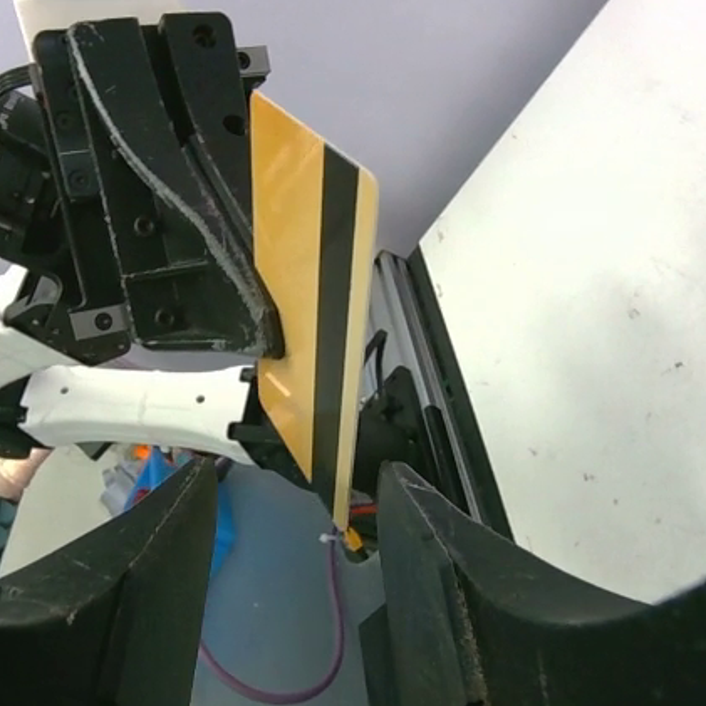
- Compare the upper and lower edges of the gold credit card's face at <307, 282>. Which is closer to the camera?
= the upper edge
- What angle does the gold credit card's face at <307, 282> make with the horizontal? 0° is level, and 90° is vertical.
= 37°
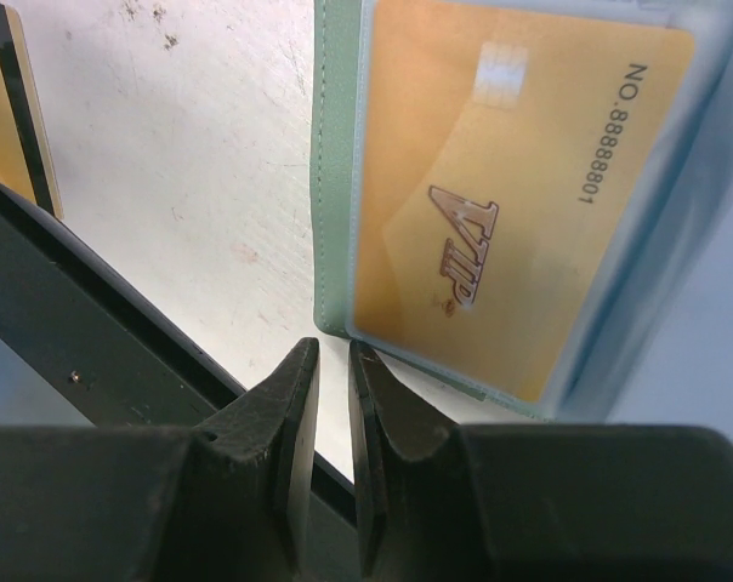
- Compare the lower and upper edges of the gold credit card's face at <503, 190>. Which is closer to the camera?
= the upper edge
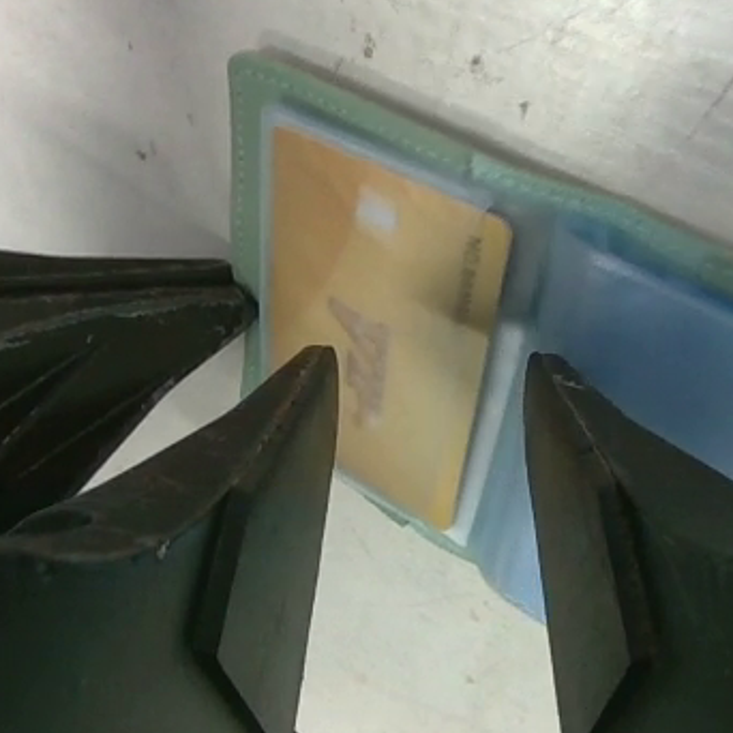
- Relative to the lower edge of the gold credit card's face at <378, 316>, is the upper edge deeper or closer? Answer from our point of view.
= closer
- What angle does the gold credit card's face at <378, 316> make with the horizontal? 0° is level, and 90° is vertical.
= 1°
